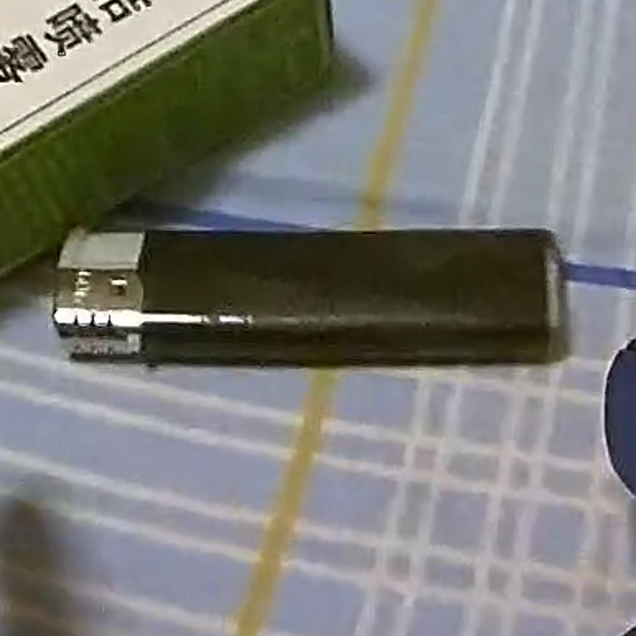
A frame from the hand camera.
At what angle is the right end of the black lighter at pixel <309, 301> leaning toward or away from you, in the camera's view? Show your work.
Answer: Ends: right <566, 296>; left <51, 298>
Axis, left to right (right, down, forward): x=1.00, y=0.00, z=-0.07
Result: Toward me by 5°
